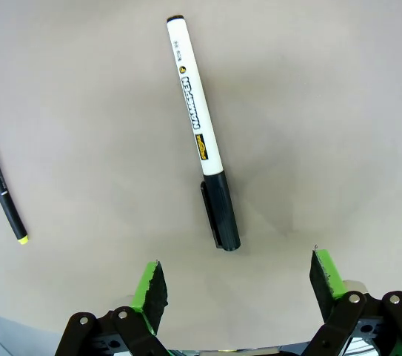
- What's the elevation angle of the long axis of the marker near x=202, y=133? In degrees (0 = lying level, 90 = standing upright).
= 3°
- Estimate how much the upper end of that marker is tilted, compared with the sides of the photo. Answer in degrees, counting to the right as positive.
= -13
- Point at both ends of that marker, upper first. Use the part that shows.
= x=175, y=15 and x=229, y=251
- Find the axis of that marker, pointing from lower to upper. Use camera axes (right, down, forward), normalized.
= x=-0.23, y=-0.94, z=-0.24
